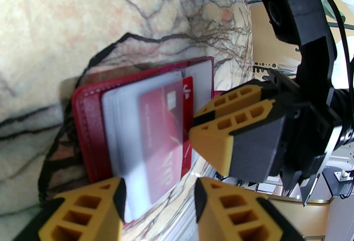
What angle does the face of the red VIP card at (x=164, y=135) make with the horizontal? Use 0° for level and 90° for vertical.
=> 2°
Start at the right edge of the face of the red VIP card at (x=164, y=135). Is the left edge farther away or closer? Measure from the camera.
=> closer
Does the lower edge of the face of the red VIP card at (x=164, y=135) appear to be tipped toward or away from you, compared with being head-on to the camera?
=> away
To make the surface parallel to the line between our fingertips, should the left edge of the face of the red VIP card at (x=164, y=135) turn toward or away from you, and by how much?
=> turn it away from me by 50°
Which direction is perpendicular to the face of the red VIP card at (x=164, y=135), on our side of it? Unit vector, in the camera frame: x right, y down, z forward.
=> (0.84, 0.21, -0.49)
